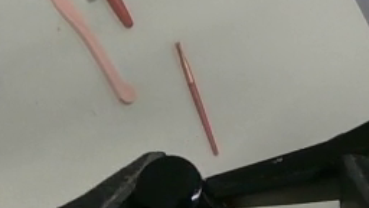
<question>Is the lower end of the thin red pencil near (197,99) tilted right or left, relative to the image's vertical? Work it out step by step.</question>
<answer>Ends: lower (216,155); upper (177,42)
Result: right</answer>
